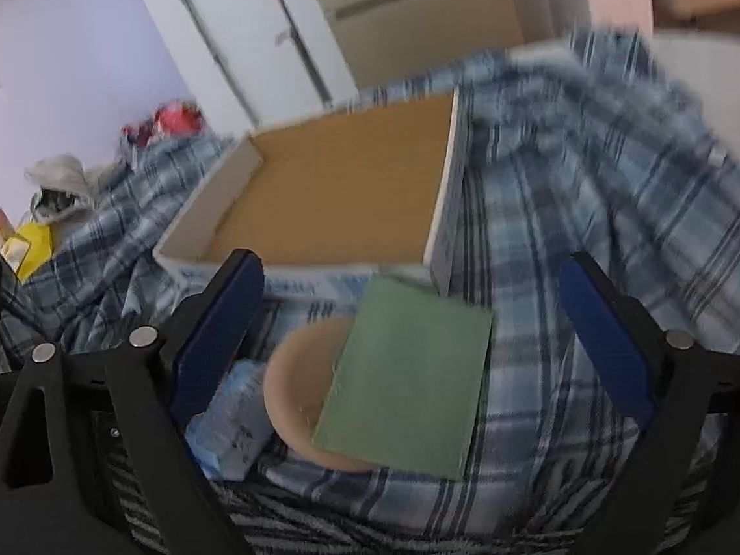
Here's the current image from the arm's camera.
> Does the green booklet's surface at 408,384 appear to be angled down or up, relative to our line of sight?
up
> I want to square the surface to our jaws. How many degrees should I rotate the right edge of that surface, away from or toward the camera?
turn it 19° toward the camera
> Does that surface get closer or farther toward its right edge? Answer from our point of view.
farther
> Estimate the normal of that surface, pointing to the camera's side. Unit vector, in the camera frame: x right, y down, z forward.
[0.26, -0.40, -0.88]
